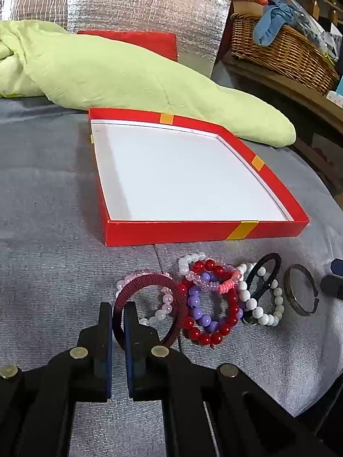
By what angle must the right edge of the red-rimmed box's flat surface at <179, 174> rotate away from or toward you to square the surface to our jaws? Turn it 5° toward me.
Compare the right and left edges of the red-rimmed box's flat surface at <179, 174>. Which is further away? The right edge.
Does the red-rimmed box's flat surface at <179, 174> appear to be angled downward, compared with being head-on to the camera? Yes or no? No.
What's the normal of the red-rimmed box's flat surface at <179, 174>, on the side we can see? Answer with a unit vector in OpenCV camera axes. [0.29, -0.66, -0.69]
